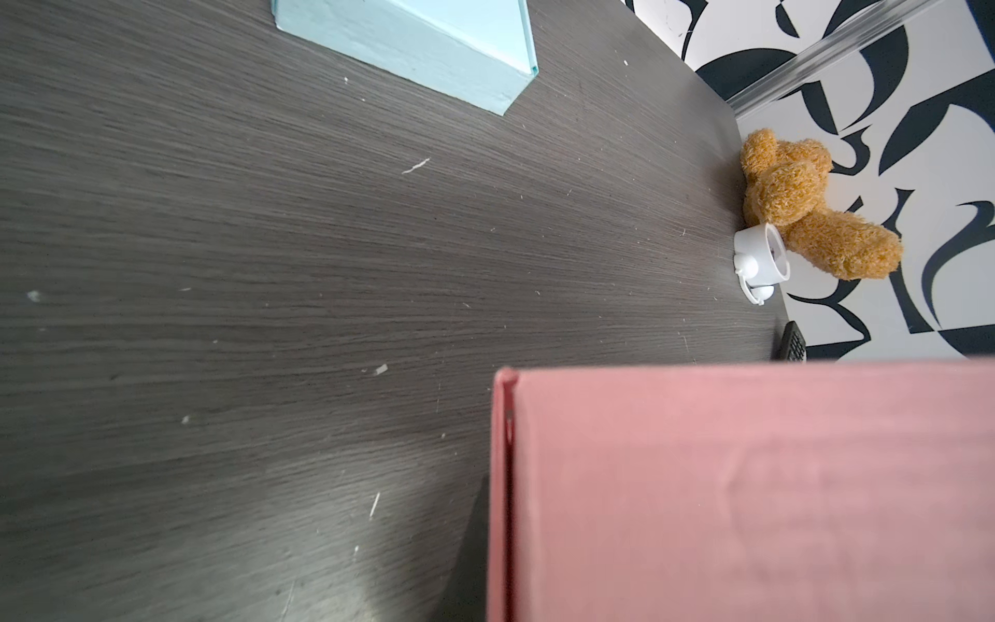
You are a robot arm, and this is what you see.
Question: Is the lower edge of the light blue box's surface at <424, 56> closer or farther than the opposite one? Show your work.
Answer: Normal (right, down, forward): x=0.17, y=0.97, z=-0.19
Result: farther

